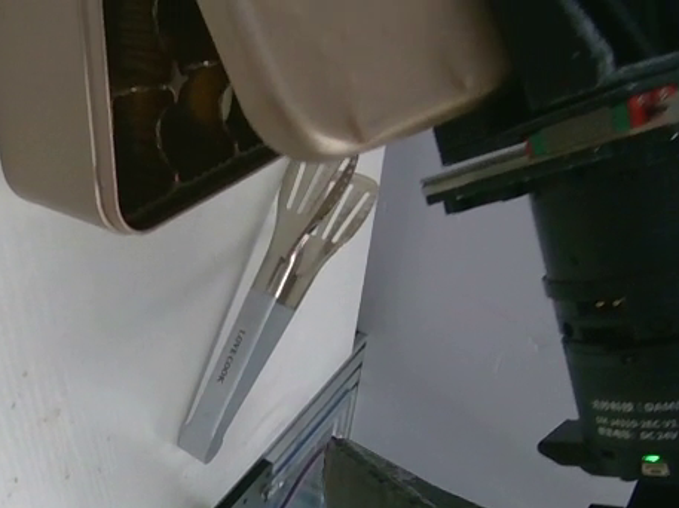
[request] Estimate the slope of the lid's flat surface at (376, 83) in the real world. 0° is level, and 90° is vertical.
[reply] 34°
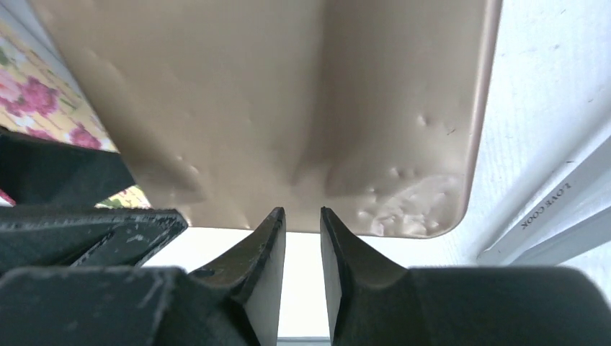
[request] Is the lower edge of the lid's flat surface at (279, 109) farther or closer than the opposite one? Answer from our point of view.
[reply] farther
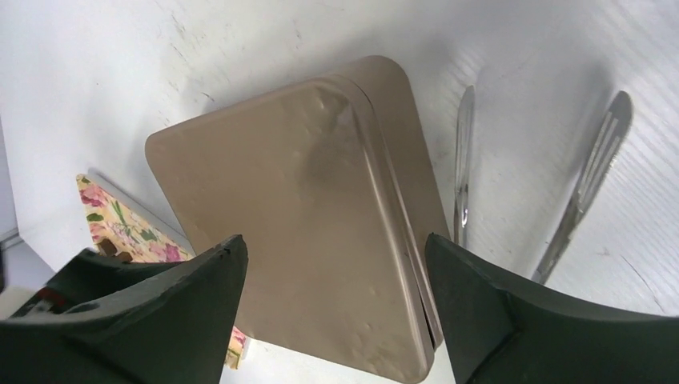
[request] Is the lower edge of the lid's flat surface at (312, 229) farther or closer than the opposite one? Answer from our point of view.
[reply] farther
